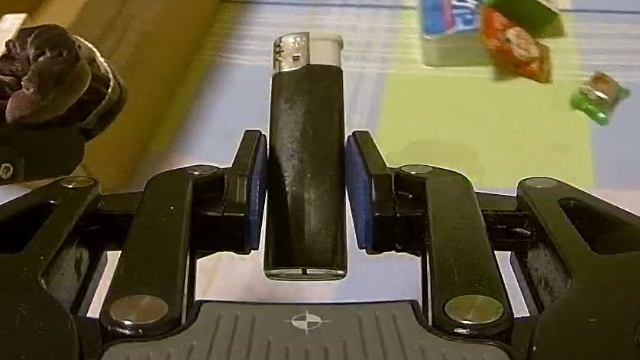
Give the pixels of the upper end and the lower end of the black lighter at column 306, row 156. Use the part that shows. column 309, row 32 and column 304, row 280
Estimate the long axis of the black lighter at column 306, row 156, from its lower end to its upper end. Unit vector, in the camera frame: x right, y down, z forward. [0.01, -0.93, 0.36]
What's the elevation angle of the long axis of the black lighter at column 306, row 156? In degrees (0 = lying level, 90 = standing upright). 11°
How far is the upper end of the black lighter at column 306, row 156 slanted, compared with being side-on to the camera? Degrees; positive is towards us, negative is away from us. -25
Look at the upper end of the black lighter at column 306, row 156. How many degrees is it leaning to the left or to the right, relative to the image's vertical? 1° to the right
